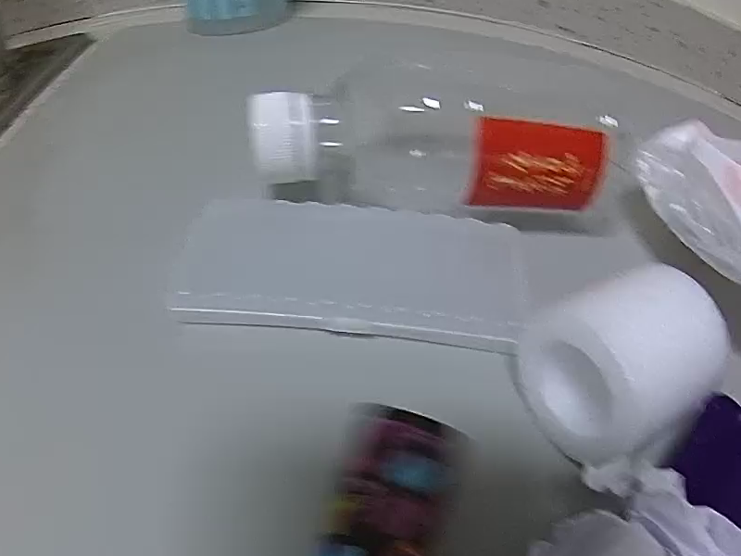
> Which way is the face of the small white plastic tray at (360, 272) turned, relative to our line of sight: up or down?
up
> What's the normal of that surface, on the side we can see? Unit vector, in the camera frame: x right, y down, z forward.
(0.03, -0.63, -0.77)
